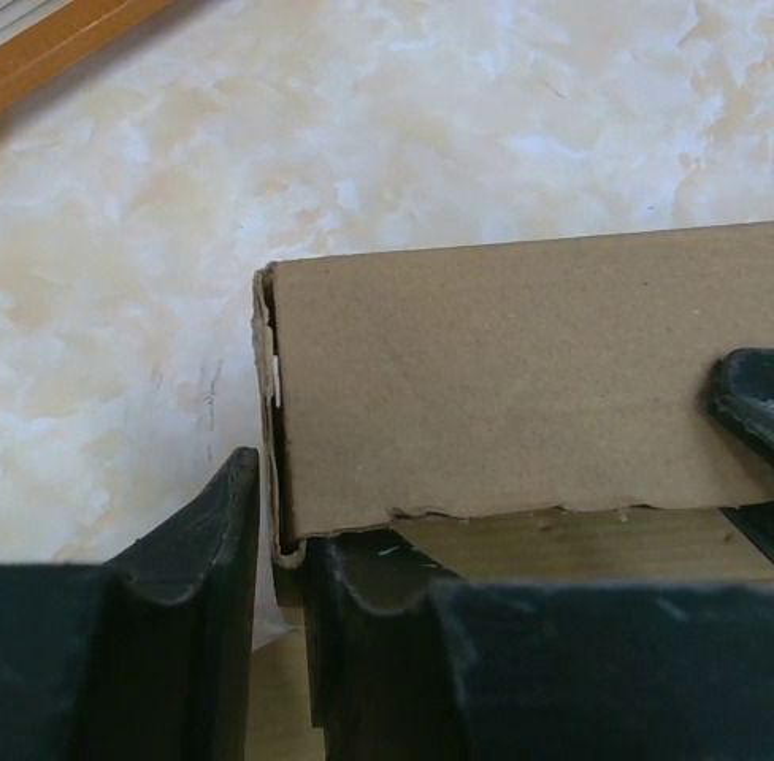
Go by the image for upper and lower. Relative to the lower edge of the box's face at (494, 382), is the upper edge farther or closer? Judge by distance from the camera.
farther
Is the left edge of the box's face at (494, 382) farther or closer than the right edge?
closer
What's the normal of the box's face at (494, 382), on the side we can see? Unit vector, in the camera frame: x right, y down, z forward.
(0.13, -0.37, -0.92)
